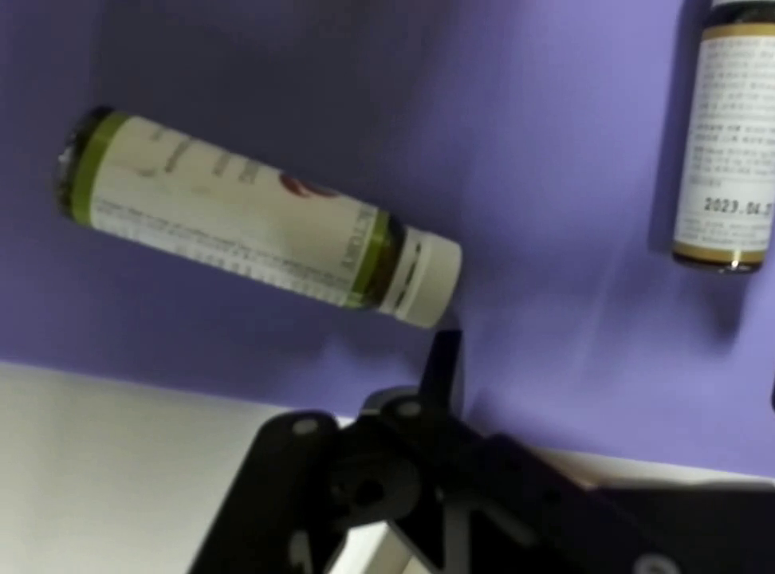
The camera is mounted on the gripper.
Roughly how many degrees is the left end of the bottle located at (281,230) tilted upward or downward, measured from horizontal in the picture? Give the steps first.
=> Ends: left (61,153); right (453,289)
Result: Up by 19°
